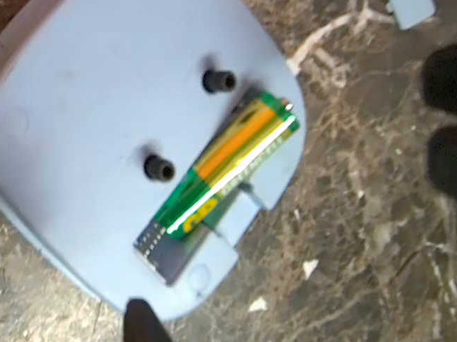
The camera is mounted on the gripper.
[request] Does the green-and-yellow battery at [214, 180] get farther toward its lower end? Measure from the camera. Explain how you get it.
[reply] Ends: lower [145, 260]; upper [283, 98]
Axis, upper to lower (right, down, forward): x=-0.65, y=0.74, z=-0.17
Result: No.
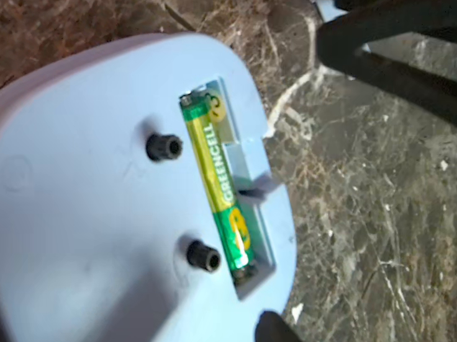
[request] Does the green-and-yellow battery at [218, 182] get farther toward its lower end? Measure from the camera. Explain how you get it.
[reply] Ends: lower [248, 280]; upper [190, 93]
Axis, upper to lower (right, down, forward): x=0.27, y=0.90, z=0.33
Result: Yes.
